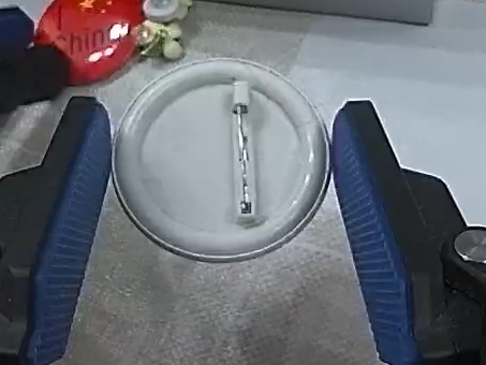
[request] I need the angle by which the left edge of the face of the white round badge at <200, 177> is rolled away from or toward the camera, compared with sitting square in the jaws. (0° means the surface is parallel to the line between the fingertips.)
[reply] Toward by 4 degrees
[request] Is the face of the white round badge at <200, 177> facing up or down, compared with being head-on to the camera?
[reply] Up
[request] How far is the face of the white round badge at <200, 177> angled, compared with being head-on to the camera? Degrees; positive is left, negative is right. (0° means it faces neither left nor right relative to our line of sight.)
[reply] -2
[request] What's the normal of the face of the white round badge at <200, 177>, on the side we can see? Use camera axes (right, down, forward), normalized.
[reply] [0.09, -0.26, -0.96]
